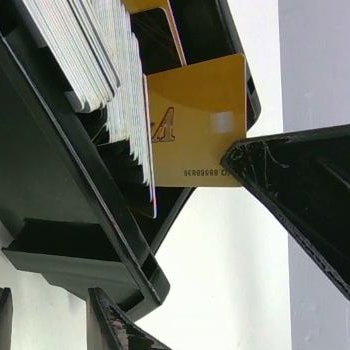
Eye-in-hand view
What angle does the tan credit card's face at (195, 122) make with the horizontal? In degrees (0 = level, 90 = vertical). 76°
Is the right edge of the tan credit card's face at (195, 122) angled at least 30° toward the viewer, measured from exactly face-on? Nope
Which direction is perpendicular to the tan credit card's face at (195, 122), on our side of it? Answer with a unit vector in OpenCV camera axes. x=-0.27, y=0.09, z=-0.96
